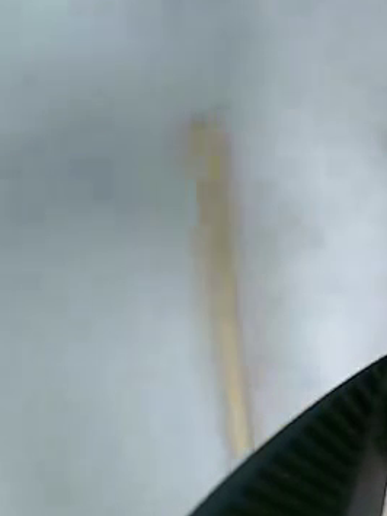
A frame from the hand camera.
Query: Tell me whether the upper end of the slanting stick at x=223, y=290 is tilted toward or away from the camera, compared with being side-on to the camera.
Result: Toward the camera.
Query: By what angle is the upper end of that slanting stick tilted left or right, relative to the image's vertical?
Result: 6° left.
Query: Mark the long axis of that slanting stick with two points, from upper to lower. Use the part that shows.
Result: x=205, y=120 and x=240, y=457
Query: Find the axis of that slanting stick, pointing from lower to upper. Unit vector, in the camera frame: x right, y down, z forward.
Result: (-0.09, -0.97, -0.20)
